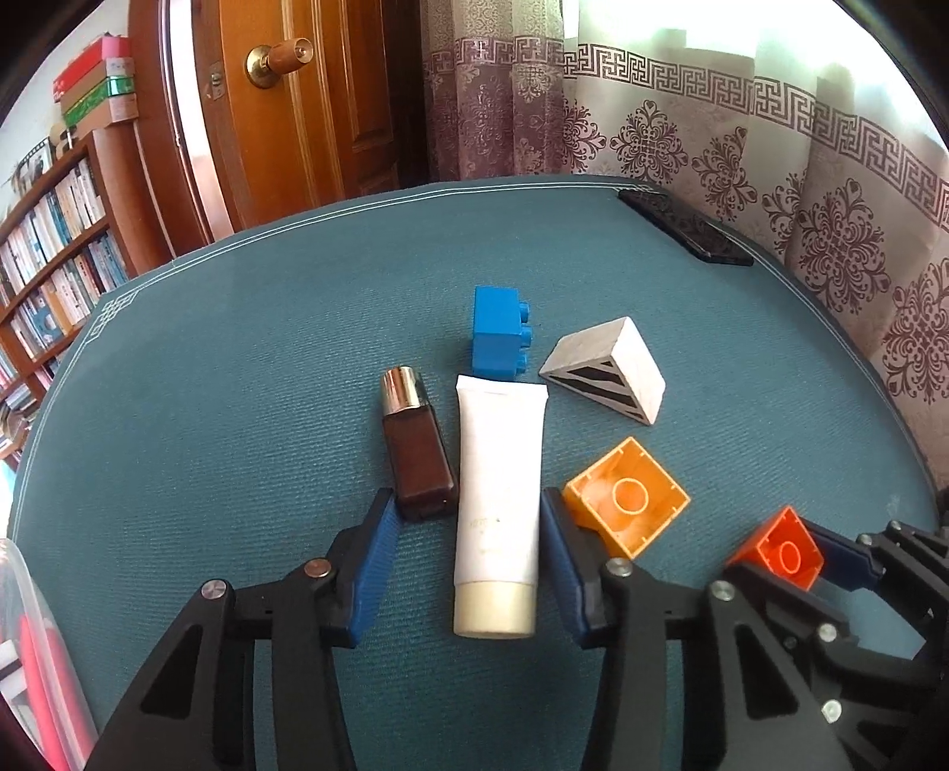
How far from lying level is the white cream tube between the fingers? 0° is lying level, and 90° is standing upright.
5°
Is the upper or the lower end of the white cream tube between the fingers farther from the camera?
upper
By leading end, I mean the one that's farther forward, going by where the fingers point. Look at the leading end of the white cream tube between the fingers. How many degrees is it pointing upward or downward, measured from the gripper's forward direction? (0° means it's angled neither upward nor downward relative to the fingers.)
up by 31°
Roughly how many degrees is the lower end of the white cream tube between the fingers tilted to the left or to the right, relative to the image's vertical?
left by 3°
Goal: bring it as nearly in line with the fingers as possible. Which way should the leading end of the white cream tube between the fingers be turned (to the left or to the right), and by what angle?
turn it left by 7°
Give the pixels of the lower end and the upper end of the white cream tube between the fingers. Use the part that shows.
(x=490, y=638) and (x=505, y=377)
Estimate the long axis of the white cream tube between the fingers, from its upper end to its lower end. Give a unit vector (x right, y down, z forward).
(-0.08, 0.68, -0.73)
